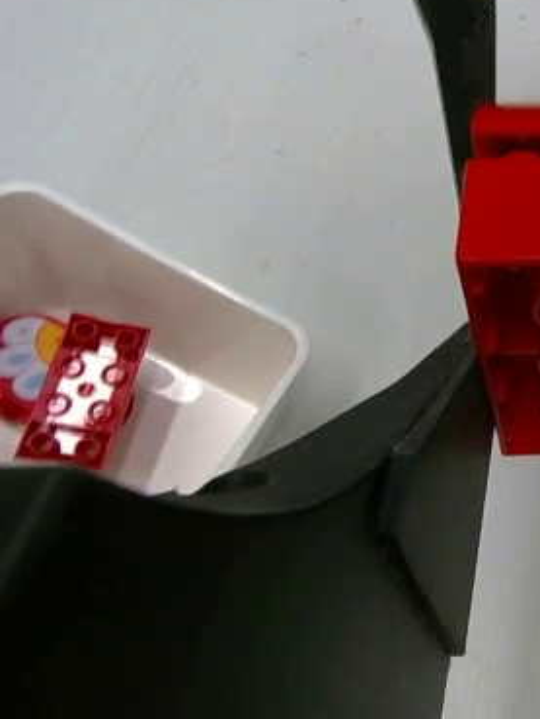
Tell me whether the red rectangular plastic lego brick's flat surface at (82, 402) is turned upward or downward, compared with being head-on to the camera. Upward
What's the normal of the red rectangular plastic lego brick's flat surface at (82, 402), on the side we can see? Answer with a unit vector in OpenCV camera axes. [0.09, -0.26, -0.96]
